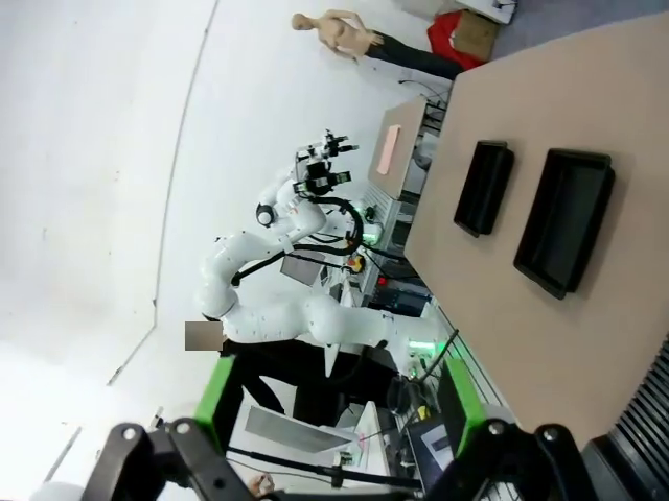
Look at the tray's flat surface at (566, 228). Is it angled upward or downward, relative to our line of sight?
Up.
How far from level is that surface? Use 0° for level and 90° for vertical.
1 degree.
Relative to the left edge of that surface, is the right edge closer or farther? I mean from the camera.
Closer.
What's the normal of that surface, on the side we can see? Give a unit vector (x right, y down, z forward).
(-0.97, -0.22, -0.13)
